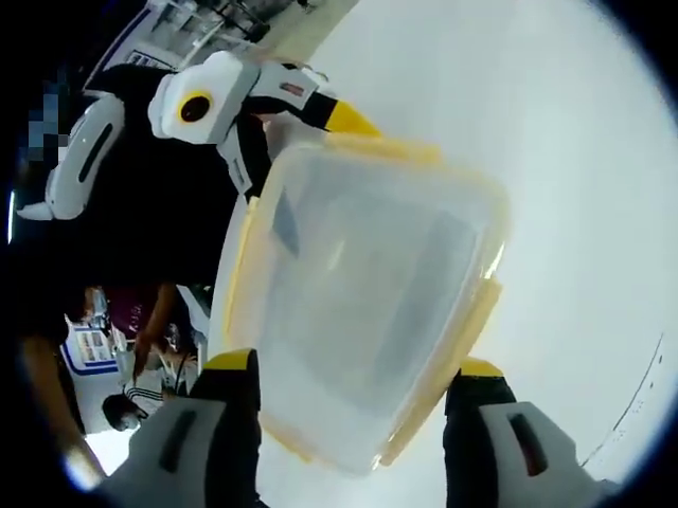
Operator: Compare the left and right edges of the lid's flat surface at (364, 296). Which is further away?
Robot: left
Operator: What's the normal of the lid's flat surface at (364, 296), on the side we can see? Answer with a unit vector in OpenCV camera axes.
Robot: x=-0.46, y=-0.07, z=-0.89
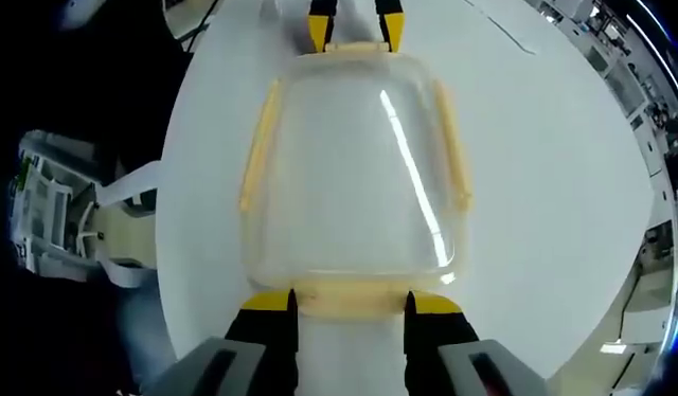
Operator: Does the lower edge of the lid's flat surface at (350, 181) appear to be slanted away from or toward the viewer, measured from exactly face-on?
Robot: toward
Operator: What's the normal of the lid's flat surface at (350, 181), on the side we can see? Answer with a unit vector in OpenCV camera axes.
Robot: x=-0.05, y=-0.31, z=-0.95
